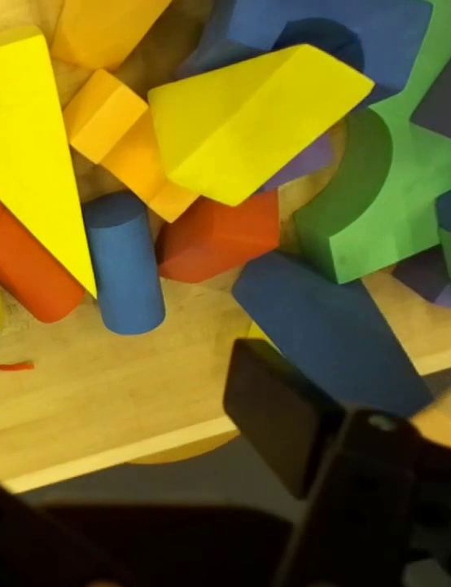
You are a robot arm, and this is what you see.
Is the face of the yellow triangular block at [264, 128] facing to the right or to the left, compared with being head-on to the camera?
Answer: to the right
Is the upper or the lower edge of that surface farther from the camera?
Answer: the lower edge
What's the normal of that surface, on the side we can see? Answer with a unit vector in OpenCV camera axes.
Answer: [0.11, 0.76, -0.64]
